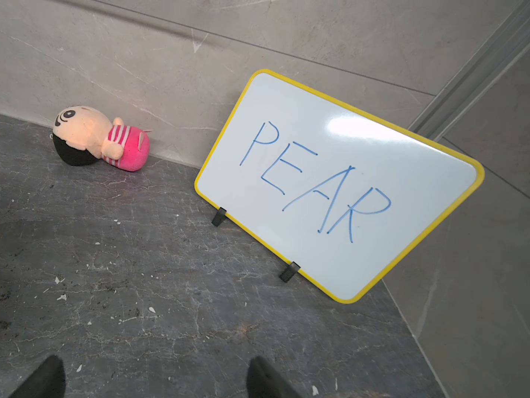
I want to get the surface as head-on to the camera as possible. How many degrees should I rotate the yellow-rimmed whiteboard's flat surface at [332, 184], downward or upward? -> turn it 3° down
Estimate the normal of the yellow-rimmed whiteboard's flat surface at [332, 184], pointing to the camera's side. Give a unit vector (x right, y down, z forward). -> [-0.20, -0.01, -0.98]
